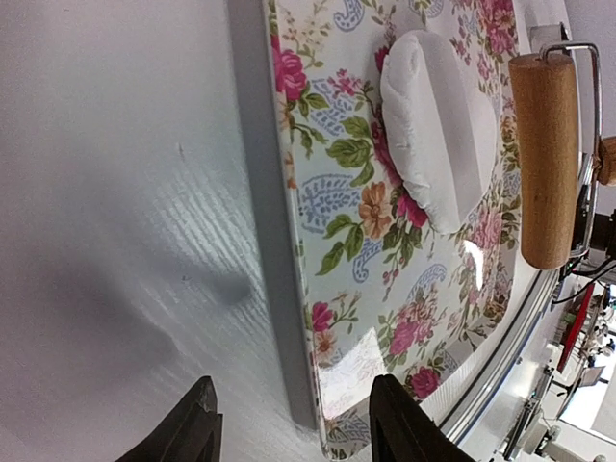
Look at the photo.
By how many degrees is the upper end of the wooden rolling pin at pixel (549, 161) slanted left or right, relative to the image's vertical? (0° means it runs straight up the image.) 1 degree left.
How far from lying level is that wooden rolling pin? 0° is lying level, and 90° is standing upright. 1 degree.
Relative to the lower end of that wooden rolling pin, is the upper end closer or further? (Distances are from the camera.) Closer.
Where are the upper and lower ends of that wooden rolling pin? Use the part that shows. (539, 54) and (542, 269)
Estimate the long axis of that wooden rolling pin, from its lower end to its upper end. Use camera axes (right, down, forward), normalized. [-0.31, -0.83, -0.46]
